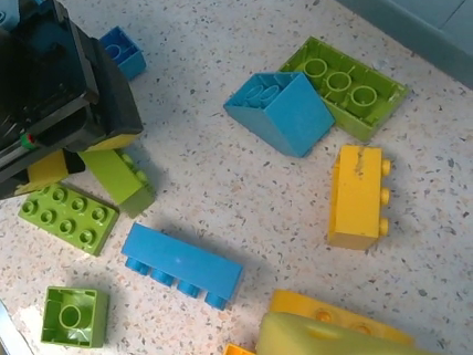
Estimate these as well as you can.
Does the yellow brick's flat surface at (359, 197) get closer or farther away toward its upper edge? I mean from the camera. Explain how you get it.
Normal (right, down, forward): [-0.08, -0.35, -0.93]
Result: Farther away.
